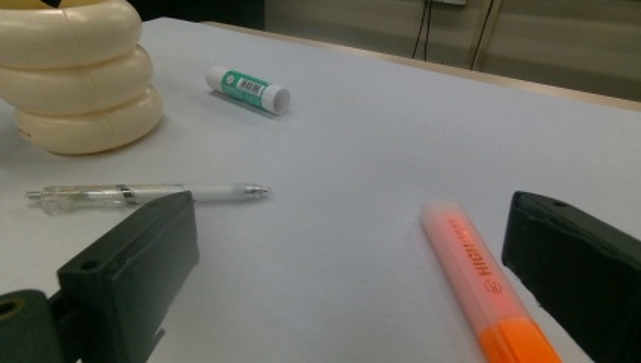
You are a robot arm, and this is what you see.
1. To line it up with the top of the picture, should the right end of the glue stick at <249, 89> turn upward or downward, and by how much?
Turn it upward by 20 degrees
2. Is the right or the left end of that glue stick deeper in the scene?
The left end
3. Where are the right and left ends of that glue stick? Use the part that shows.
<288, 104> and <206, 74>
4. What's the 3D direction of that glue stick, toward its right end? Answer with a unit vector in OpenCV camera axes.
[0.81, 0.38, -0.44]
